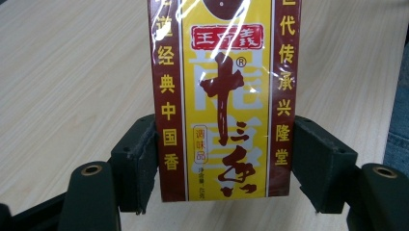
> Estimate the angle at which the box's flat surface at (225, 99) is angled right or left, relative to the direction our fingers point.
3 deg right.
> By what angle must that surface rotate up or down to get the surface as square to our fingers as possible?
Turn it 9 deg down.
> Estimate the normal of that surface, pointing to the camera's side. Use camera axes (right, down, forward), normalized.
[0.05, 0.15, -0.99]
